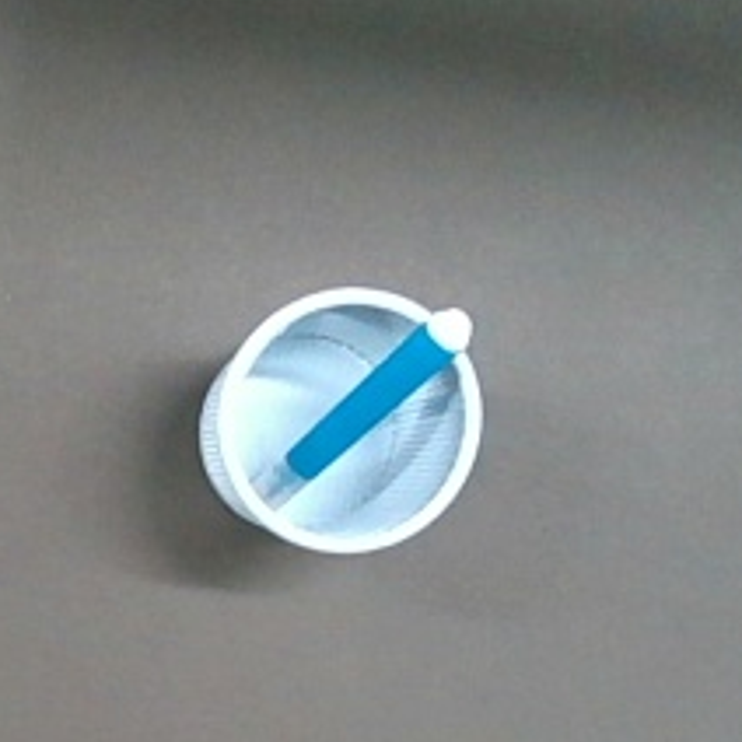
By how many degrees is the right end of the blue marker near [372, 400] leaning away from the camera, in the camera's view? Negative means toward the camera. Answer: -45
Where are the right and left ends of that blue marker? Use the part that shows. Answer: [465, 315] and [283, 482]
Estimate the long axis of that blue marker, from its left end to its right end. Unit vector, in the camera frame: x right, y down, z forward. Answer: x=0.52, y=-0.50, z=-0.69
